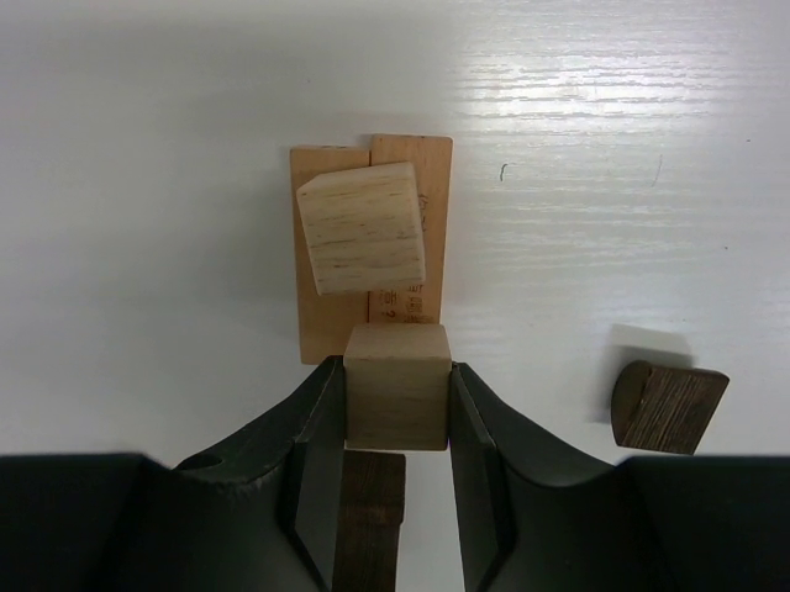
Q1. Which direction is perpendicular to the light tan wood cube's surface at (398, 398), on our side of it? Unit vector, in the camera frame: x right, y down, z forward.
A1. [-0.02, 0.24, -0.97]

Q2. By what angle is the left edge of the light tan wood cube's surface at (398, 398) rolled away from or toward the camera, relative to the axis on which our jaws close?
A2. 1° away

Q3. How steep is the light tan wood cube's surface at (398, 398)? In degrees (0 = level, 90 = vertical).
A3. 7°

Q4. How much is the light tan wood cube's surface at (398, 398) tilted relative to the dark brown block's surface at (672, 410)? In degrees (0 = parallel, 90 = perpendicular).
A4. 8°

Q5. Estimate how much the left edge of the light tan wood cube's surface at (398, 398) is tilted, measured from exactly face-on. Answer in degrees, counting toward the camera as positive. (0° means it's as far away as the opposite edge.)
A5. -1

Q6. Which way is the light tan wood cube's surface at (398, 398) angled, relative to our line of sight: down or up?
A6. down

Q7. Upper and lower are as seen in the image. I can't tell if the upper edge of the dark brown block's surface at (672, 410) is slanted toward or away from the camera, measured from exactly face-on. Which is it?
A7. toward

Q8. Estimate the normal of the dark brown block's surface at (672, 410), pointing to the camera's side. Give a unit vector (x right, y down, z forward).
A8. [-0.04, 0.37, -0.93]

